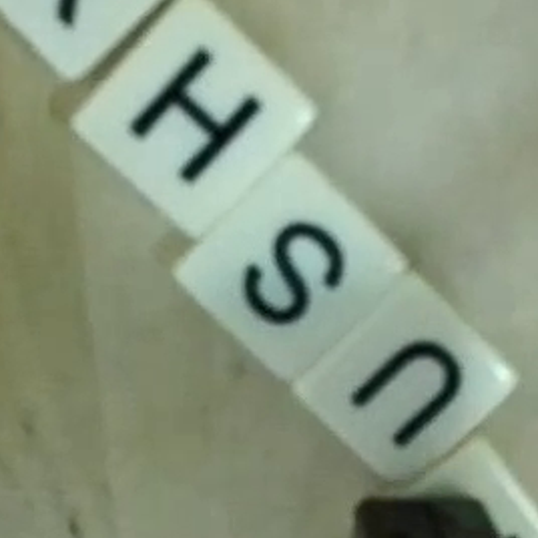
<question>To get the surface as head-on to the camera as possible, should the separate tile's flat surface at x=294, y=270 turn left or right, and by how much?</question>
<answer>Turn it 10 deg left.</answer>
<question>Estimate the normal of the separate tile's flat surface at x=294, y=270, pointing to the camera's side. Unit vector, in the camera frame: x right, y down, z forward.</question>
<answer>[0.15, 0.22, -0.96]</answer>
